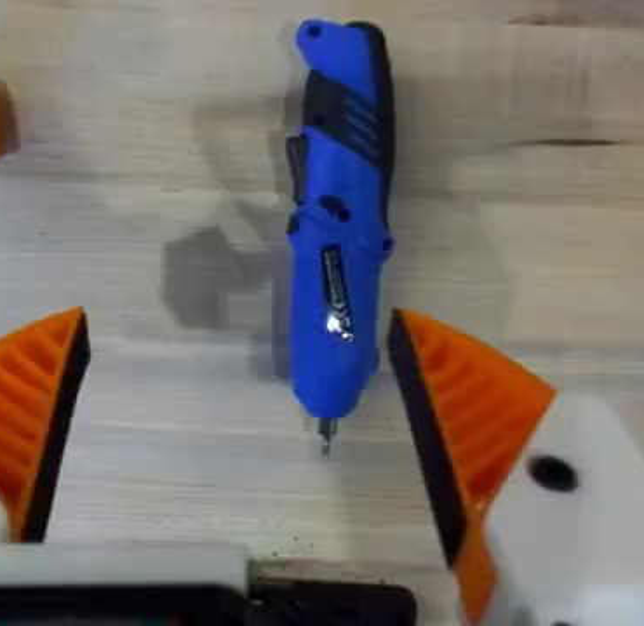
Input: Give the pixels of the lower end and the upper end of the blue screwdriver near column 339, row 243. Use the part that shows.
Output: column 324, row 452 and column 354, row 19
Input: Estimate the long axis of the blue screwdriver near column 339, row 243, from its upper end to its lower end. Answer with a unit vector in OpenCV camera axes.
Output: x=-0.06, y=0.98, z=0.18
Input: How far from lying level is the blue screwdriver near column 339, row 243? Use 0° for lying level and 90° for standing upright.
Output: 3°
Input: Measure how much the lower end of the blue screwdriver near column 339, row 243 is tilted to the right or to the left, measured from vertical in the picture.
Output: 4° left
